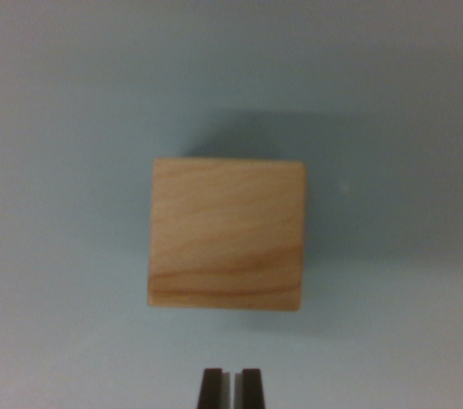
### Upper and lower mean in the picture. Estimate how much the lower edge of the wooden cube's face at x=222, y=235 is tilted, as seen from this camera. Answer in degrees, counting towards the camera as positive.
-6

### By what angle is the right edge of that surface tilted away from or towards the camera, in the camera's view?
Towards the camera by 2 degrees

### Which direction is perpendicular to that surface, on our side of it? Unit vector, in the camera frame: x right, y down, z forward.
[-0.02, 0.04, -1.00]

